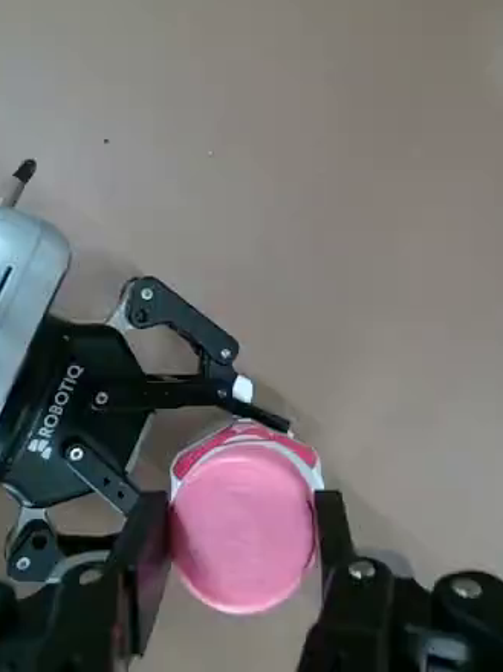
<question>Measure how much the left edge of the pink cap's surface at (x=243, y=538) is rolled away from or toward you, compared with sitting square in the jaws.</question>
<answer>0°</answer>
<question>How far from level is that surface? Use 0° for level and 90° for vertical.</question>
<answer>2°</answer>
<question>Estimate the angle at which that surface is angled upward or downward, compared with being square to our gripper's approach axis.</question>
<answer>Up by 13°</answer>
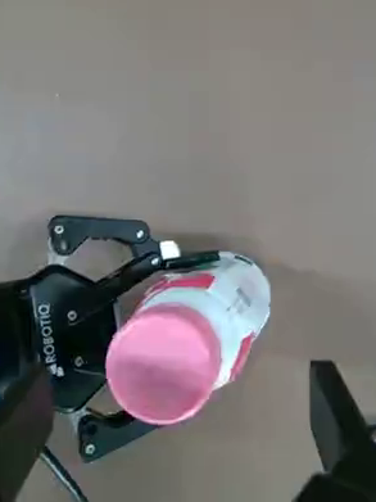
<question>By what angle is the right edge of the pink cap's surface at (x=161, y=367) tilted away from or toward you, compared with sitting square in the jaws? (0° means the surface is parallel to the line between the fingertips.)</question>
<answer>Toward by 7°</answer>
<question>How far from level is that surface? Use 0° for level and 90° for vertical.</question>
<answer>2°</answer>
